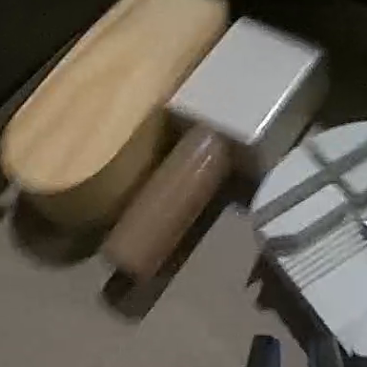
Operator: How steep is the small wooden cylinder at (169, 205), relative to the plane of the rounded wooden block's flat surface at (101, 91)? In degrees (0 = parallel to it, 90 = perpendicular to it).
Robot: 1 deg
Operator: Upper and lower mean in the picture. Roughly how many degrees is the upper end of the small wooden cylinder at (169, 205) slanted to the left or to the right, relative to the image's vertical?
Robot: 37 deg right
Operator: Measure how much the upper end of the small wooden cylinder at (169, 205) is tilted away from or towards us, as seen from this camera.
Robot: 16 deg away
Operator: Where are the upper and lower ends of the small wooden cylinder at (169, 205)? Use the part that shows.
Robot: (222, 134) and (117, 275)
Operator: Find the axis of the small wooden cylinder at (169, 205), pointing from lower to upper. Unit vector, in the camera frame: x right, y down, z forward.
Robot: x=0.57, y=-0.76, z=0.30
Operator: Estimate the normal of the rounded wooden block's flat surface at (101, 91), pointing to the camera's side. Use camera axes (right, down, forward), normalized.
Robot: x=-0.21, y=-0.52, z=-0.83
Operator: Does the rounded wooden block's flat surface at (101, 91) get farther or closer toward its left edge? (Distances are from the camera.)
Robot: farther
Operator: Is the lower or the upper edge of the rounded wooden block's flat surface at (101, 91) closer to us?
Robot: lower
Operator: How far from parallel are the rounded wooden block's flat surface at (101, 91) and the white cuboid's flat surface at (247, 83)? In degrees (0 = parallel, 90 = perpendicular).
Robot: 1 deg
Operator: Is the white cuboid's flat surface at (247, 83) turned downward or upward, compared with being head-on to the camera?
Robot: up
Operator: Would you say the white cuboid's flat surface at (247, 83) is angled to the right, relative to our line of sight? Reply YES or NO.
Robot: NO
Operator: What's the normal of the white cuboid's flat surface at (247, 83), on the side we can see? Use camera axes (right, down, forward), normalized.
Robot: x=-0.23, y=-0.52, z=-0.82
